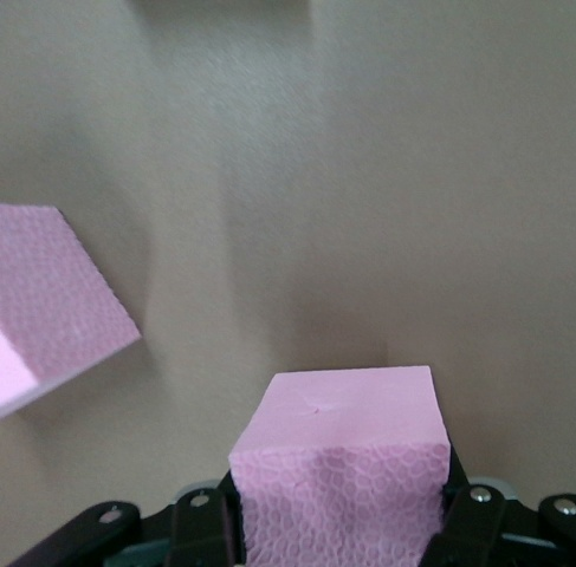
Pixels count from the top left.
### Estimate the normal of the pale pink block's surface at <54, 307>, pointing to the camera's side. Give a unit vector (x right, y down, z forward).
x=0.83, y=-0.49, z=-0.25

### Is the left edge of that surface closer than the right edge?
Yes.

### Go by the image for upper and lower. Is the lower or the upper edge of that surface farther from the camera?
Upper.

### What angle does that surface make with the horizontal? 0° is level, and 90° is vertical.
87 deg.

